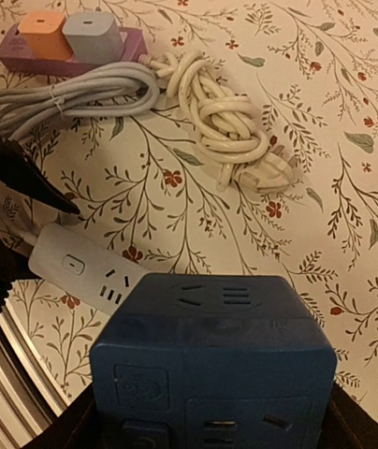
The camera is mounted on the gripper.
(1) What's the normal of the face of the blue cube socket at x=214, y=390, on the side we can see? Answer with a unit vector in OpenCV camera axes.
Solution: x=-0.08, y=0.07, z=-0.99
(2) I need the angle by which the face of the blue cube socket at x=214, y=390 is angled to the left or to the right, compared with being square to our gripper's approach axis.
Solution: 1 degree left.
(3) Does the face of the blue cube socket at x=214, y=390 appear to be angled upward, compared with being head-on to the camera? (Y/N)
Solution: N
